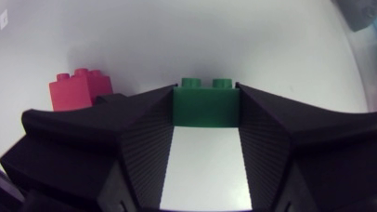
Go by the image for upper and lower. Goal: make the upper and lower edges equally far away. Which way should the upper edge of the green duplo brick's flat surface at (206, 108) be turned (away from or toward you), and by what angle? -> turn it 18° away from me
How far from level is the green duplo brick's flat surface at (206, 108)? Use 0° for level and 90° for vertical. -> 11°
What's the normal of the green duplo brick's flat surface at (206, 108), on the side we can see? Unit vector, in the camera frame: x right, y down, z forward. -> (-0.13, 0.30, -0.94)
